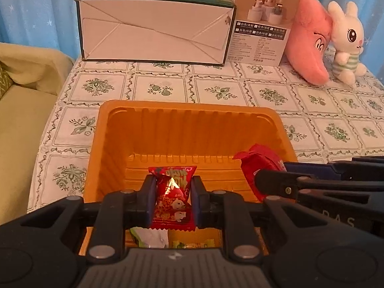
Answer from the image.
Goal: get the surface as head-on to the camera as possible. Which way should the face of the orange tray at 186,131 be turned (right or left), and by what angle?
Turn it 7° left.

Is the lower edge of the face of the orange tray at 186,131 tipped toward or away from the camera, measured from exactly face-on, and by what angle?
33° away.

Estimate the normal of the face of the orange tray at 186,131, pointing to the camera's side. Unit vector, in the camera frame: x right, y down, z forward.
(0.13, 0.58, -0.81)

